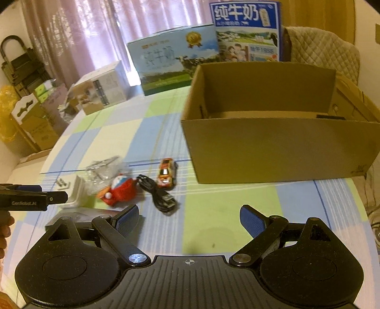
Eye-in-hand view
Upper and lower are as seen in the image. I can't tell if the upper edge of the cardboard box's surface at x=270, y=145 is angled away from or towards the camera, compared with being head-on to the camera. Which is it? towards
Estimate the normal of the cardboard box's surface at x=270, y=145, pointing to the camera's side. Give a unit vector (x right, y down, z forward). [-0.13, 0.74, -0.66]
